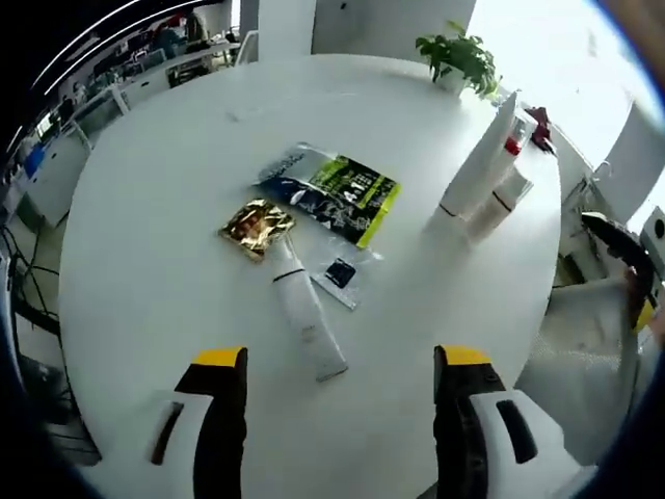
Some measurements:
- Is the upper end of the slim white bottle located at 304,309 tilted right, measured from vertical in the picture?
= nope
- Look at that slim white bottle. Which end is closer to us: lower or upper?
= the lower end
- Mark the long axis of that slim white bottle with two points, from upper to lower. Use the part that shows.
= 277,240 and 335,376
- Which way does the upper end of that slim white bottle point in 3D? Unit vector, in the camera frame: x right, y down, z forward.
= (-0.42, -0.79, 0.45)
